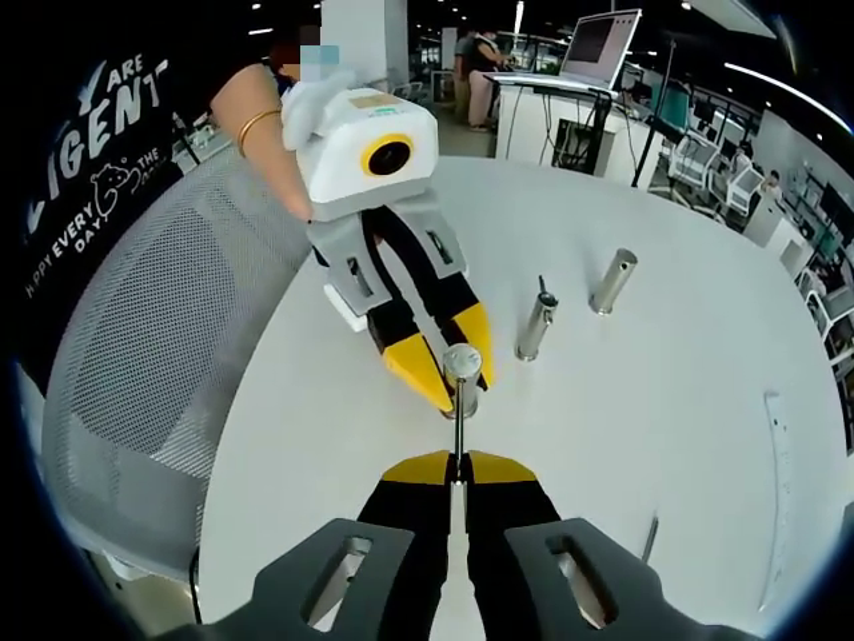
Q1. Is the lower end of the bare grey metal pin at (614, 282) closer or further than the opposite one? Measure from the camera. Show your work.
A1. Ends: lower (596, 312); upper (630, 251)
Axis, upper to lower (right, down, forward): (0.05, 0.61, 0.79)
Result: Further

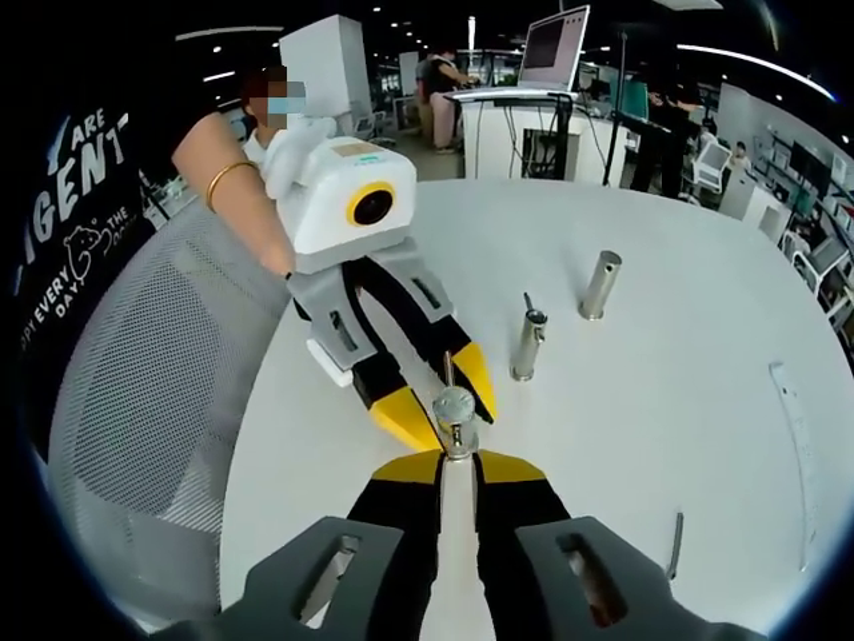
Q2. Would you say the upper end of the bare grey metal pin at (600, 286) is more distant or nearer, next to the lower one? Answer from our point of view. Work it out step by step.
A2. Ends: upper (612, 252); lower (587, 319)
Axis, lower to upper (right, down, forward): (-0.12, -0.67, -0.73)
Result: Nearer

